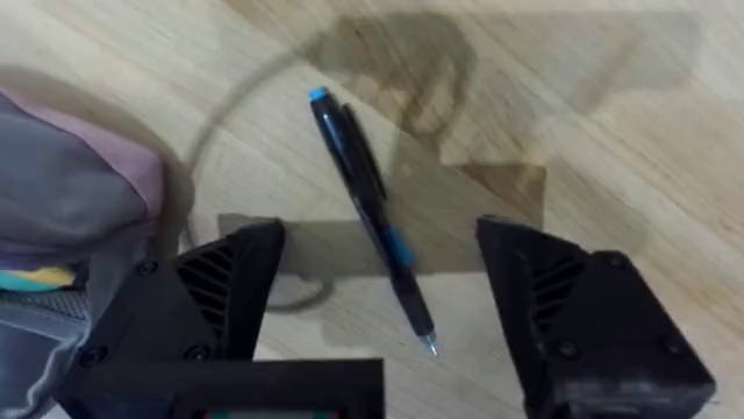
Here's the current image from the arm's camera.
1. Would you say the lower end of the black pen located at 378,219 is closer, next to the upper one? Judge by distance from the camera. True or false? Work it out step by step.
Ends: lower 435,355; upper 322,86
Axis, upper to lower (right, down, forward): [0.37, 0.88, 0.31]
Result: False.
